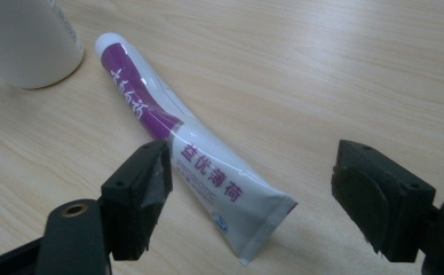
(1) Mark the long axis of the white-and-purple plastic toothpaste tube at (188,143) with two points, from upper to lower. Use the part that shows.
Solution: (100,36) and (269,242)
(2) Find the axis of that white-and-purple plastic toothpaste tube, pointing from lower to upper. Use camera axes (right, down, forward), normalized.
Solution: (-0.59, -0.63, 0.50)
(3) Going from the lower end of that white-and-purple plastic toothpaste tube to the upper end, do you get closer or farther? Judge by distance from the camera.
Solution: farther
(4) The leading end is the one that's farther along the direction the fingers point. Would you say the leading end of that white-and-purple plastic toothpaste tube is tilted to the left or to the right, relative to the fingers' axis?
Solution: left
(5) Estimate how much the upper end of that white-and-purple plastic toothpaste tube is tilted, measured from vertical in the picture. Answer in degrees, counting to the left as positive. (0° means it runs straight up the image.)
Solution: 39
